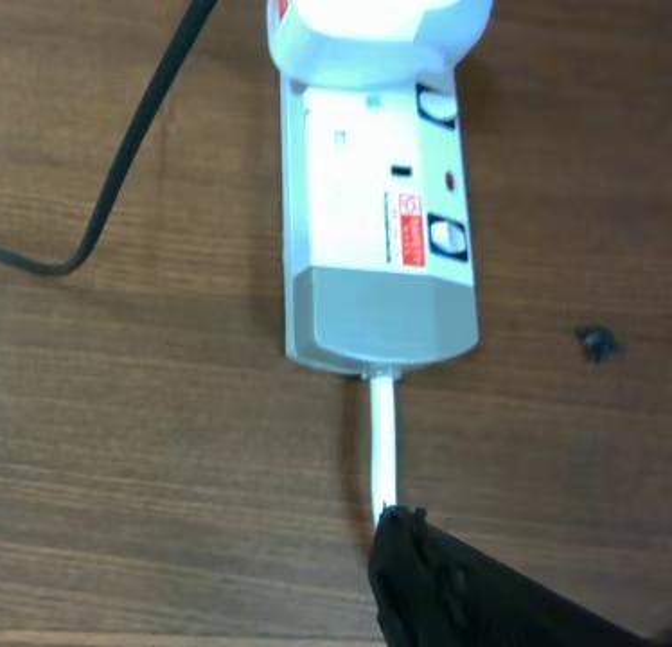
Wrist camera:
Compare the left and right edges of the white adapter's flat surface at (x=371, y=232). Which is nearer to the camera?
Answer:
Left
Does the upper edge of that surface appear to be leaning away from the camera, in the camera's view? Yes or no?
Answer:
Yes
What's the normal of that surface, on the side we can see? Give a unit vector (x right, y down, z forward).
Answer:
[0.43, -0.22, -0.87]
